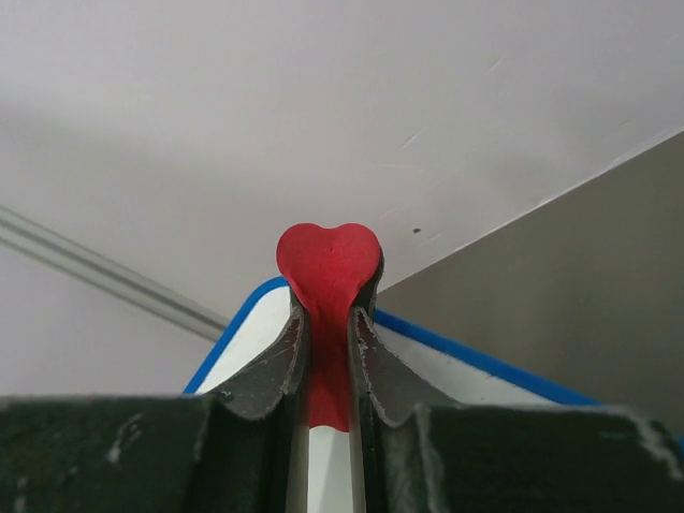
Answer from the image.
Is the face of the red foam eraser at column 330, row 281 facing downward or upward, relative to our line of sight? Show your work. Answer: Normal (right, down, forward): x=0.05, y=-0.26, z=-0.96
Result: up
